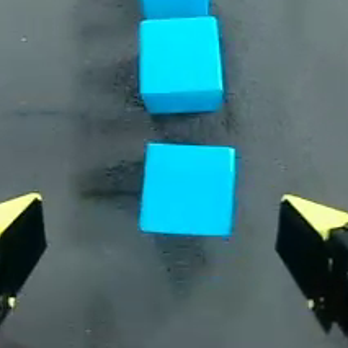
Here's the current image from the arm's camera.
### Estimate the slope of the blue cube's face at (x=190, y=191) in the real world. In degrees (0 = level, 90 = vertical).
3 degrees

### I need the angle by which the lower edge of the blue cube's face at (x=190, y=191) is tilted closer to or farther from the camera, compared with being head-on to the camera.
closer to the camera by 4 degrees

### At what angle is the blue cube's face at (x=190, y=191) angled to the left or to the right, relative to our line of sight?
to the left by 1 degree

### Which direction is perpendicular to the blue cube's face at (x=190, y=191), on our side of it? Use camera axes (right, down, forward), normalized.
[-0.06, -0.13, -0.99]

